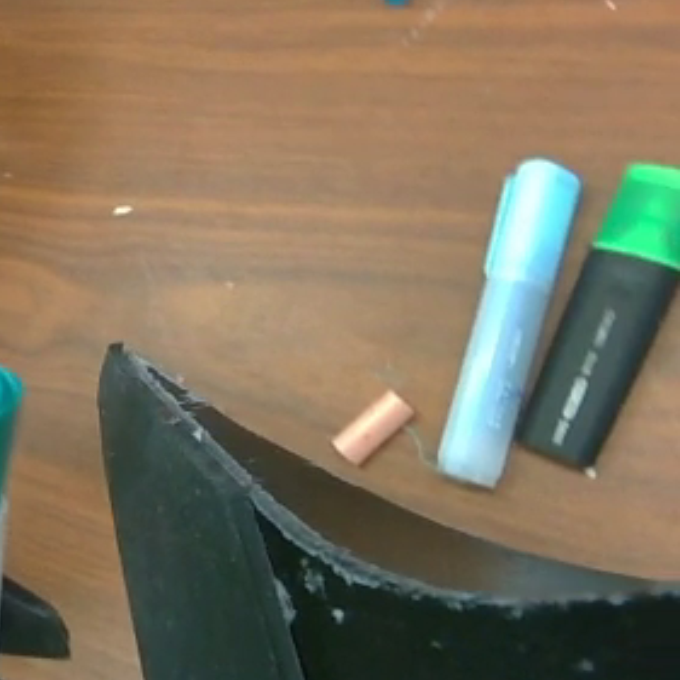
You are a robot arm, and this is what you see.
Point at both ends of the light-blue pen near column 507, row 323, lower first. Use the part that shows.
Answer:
column 467, row 482 and column 546, row 160
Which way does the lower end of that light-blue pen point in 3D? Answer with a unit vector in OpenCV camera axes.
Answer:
[-0.25, 0.96, -0.13]
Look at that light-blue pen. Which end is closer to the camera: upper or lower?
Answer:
the lower end
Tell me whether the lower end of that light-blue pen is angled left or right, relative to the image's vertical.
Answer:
left
